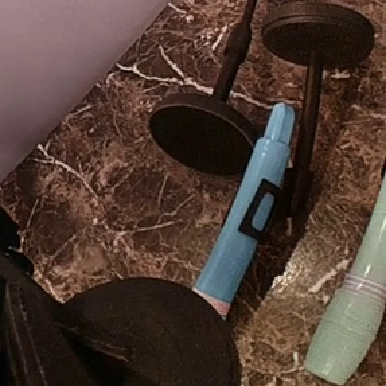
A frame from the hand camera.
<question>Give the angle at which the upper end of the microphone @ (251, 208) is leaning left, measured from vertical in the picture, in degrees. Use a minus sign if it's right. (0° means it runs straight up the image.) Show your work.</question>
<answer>Ends: upper (286, 104); lower (205, 309)
Result: -22</answer>
